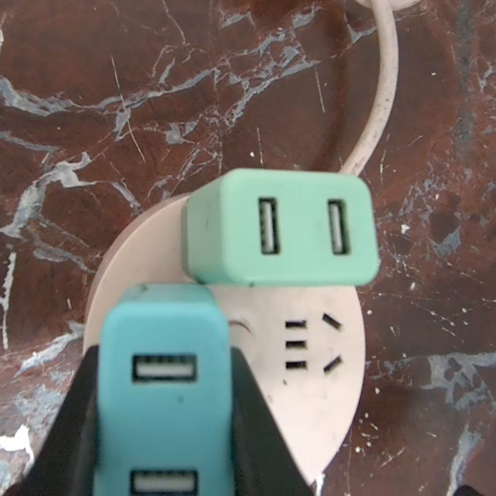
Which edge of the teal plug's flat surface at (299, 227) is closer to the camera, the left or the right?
Left.
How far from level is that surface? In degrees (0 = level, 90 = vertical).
3 deg.
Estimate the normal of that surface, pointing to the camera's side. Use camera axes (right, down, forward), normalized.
(0.37, 0.02, -0.93)
